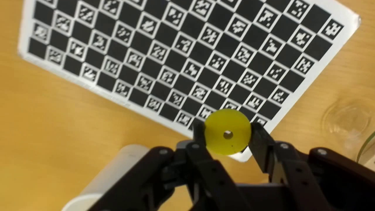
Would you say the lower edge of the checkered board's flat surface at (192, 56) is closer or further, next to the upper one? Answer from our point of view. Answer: further
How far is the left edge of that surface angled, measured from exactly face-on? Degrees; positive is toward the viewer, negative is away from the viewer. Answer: -3
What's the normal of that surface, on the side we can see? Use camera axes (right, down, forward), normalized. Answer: x=-0.08, y=0.43, z=-0.90
